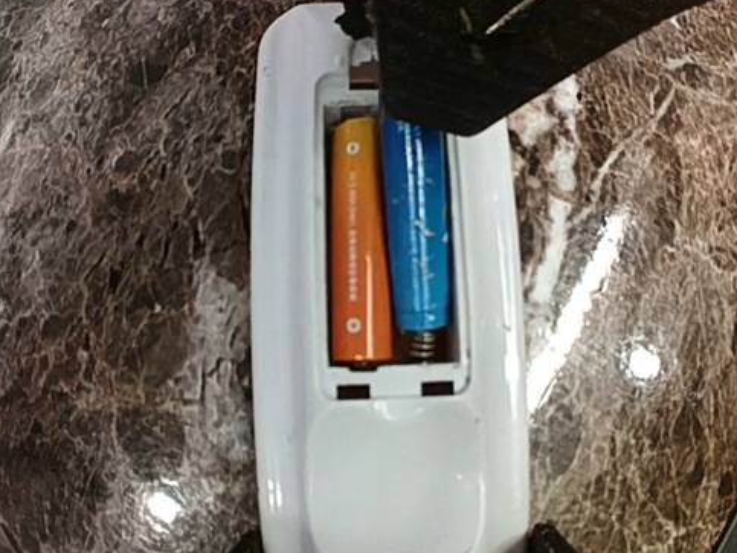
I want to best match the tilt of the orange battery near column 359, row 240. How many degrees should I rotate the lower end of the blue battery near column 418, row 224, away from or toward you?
Turn it toward me by 5 degrees
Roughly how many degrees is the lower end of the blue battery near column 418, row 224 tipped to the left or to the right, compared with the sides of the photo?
Right by 2 degrees
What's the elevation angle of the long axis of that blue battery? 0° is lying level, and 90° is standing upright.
6 degrees
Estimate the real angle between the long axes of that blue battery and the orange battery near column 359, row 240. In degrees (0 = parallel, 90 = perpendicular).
5 degrees
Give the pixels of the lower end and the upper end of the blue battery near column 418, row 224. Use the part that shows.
column 422, row 333 and column 413, row 115
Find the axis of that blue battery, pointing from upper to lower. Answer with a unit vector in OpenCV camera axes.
x=0.03, y=1.00, z=-0.04
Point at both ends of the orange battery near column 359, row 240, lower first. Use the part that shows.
column 367, row 362 and column 351, row 118
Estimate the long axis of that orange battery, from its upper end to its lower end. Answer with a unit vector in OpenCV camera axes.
x=0.07, y=0.99, z=-0.13
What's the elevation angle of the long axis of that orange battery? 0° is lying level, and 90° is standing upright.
1 degree
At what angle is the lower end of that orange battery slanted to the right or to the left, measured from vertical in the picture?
Right by 4 degrees
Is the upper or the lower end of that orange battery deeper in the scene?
Upper
